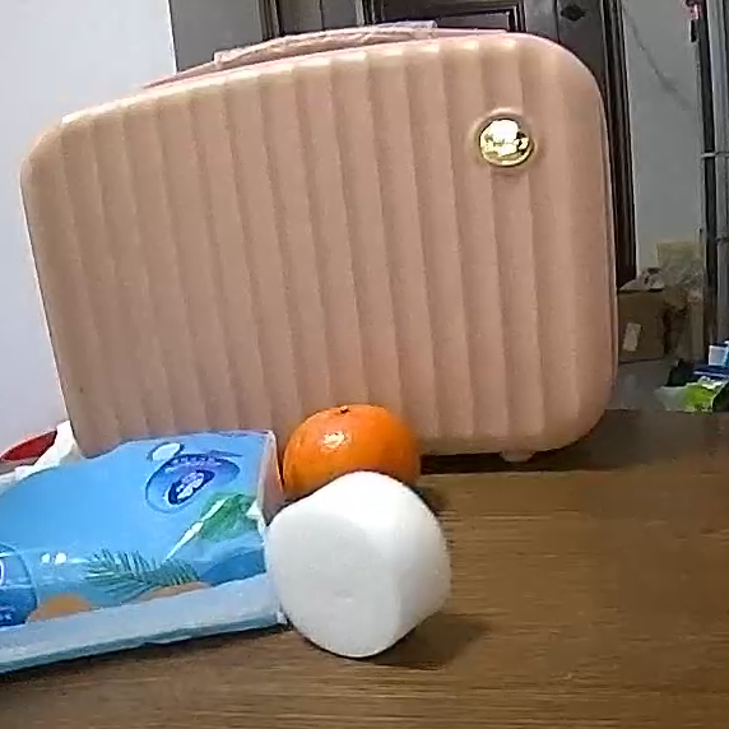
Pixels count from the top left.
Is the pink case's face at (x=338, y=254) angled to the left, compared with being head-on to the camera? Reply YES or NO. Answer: YES
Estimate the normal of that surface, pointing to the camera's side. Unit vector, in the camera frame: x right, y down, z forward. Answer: x=-0.19, y=0.21, z=-0.96
